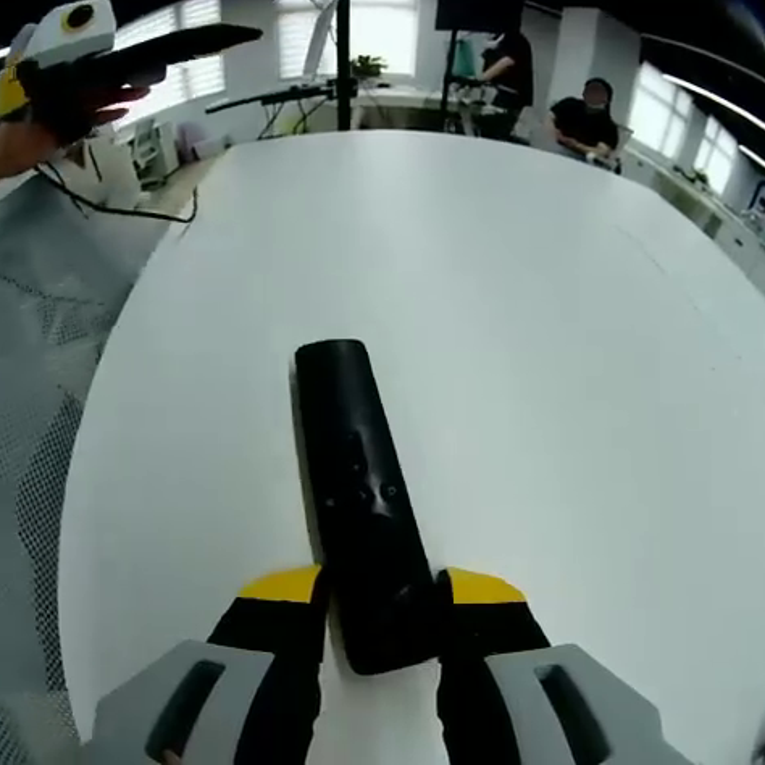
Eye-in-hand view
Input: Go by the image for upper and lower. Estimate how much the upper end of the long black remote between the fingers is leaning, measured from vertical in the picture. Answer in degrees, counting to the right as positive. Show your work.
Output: Ends: upper column 324, row 341; lower column 401, row 668
Result: -13
